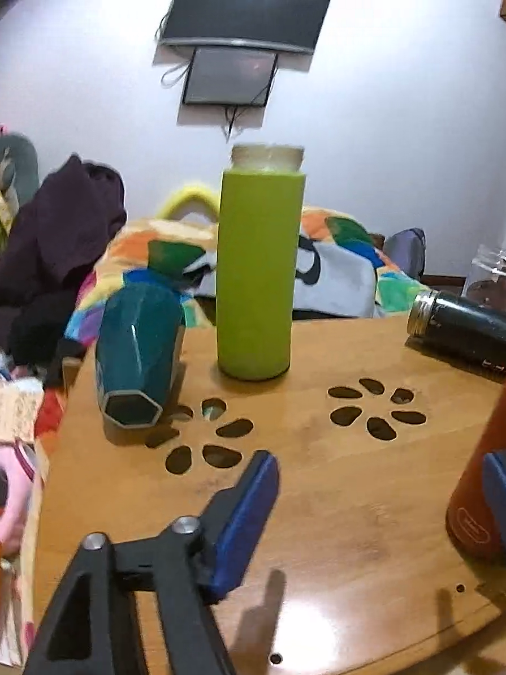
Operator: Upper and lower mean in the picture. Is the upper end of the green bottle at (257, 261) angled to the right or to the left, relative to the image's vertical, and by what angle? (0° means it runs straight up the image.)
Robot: 3 degrees right
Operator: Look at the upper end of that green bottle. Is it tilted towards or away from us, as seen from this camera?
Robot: towards
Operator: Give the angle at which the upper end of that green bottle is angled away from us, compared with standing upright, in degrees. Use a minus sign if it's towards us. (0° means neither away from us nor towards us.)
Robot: 0
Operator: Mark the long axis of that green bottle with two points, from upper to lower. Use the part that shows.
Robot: (267, 145) and (257, 380)
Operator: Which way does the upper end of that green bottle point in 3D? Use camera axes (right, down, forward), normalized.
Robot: (-0.02, -0.88, -0.47)
